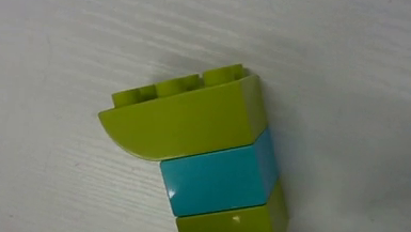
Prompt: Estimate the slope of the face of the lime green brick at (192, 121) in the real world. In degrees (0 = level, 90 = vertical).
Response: 3 deg

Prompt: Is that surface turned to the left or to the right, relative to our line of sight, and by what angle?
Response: 16 deg left

